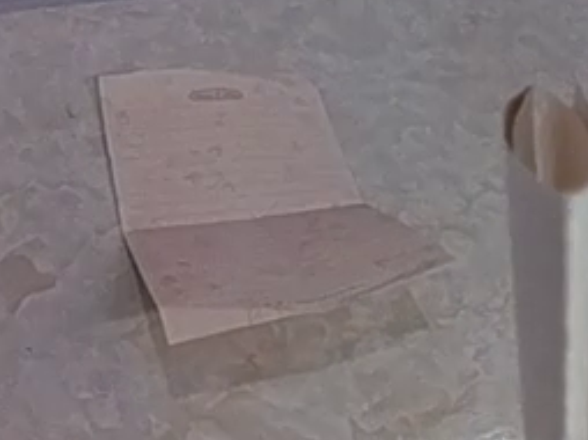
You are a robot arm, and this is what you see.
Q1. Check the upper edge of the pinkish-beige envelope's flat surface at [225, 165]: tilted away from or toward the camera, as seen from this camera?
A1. Away.

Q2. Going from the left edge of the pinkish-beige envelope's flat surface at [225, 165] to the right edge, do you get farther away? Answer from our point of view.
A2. Yep.

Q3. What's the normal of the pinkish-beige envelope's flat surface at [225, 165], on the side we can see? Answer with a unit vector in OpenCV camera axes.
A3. x=0.22, y=-0.58, z=-0.78

